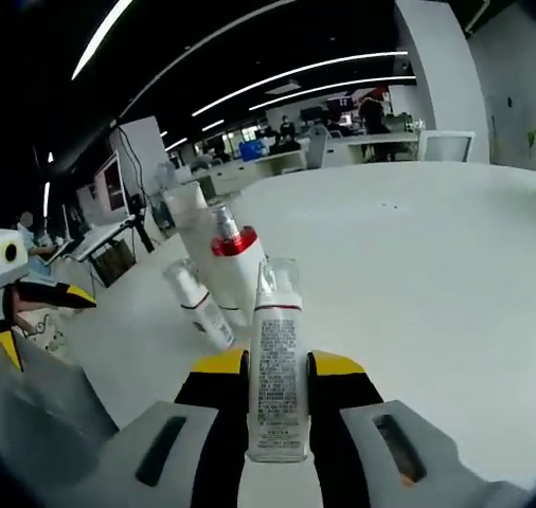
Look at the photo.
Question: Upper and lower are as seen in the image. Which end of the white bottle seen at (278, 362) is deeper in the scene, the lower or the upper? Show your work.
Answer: Ends: lower (277, 462); upper (279, 258)
Axis, upper to lower (right, down, forward): [-0.05, 0.62, -0.78]
Result: The upper end

